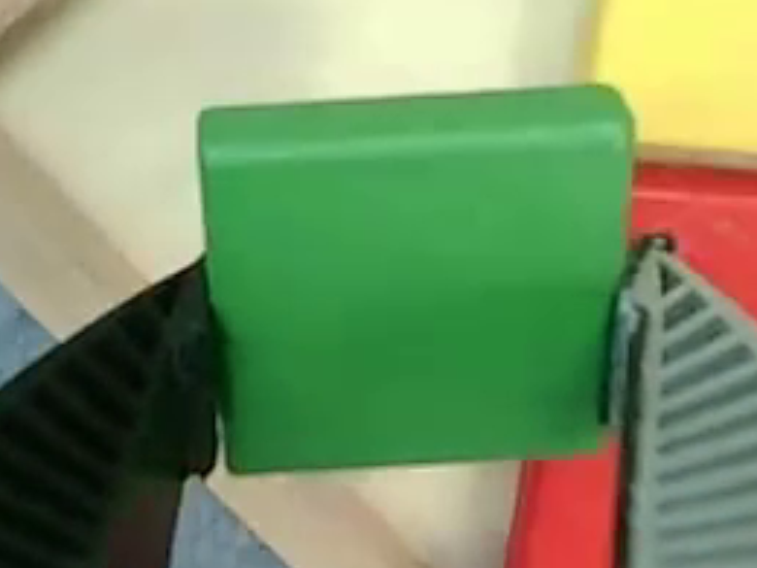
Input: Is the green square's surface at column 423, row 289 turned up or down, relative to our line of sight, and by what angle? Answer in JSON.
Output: {"direction": "down", "degrees": 33}
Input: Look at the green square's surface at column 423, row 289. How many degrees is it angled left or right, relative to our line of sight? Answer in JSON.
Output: {"direction": "right", "degrees": 3}
